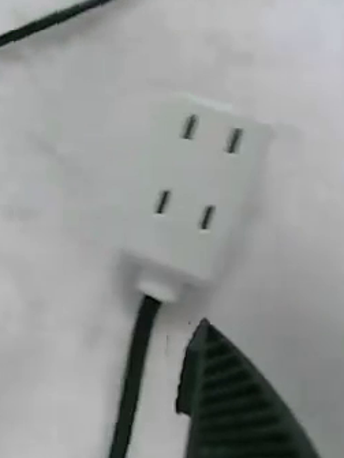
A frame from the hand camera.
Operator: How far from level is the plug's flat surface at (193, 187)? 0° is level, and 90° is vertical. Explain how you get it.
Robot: Normal (right, down, forward): [0.00, 0.00, -1.00]
Up: [0.06, -0.03, -1.00]
Result: 4 deg.
